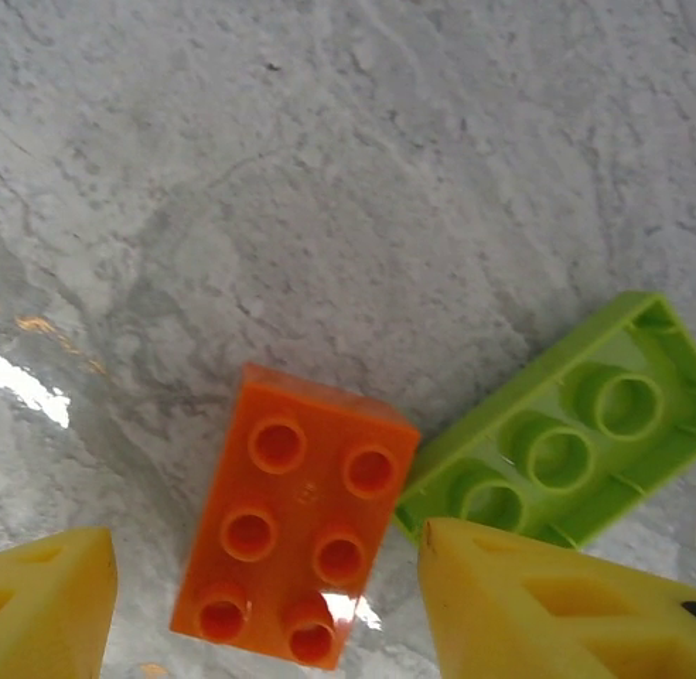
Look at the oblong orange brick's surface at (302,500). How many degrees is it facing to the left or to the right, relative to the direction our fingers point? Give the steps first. Normal (right, down, forward): (0.21, 0.14, -0.97)
Fingers: (-0.14, -0.42, 0.89)
Result: Right by 4°.
